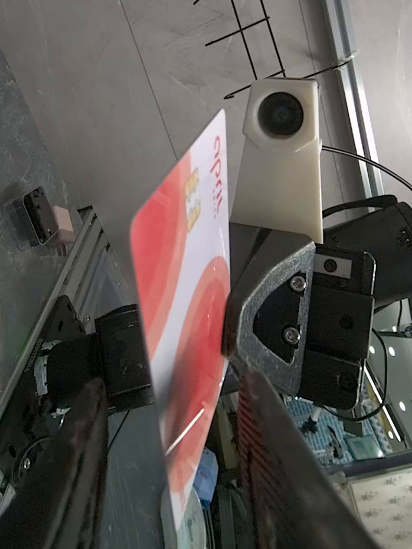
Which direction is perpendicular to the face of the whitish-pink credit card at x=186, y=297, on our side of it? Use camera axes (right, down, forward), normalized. x=0.93, y=0.18, z=-0.30
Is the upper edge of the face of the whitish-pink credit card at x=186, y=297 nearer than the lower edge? Yep.
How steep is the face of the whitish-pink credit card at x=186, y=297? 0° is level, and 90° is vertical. 28 deg.
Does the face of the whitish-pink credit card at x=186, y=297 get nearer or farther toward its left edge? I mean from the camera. Nearer.
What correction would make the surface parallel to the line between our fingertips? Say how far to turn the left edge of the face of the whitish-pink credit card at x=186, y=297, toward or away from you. Turn it 65 deg away from me.
